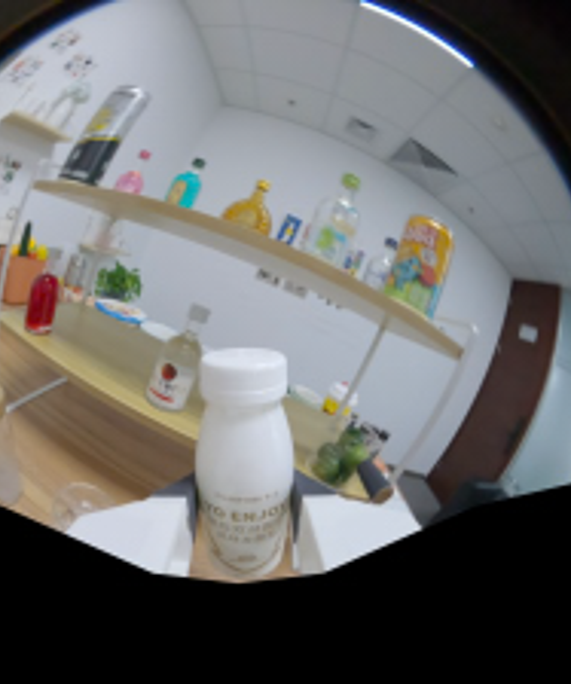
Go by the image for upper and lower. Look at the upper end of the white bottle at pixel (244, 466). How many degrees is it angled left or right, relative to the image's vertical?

4° left

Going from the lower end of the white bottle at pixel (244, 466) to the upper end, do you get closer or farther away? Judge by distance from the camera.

closer

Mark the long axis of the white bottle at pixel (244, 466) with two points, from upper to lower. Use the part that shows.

(237, 349) and (252, 578)

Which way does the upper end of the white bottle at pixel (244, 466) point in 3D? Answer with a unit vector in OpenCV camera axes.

x=-0.05, y=-1.00, z=-0.09

